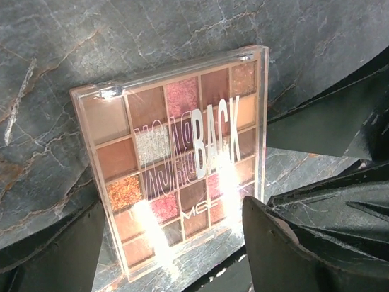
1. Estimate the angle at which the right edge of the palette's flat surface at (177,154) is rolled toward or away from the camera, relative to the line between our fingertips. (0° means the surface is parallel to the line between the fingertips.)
away from the camera by 30°
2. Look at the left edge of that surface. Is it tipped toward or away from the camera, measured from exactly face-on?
toward the camera
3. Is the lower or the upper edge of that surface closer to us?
the upper edge
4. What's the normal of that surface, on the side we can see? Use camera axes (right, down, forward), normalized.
x=0.56, y=0.32, z=-0.77
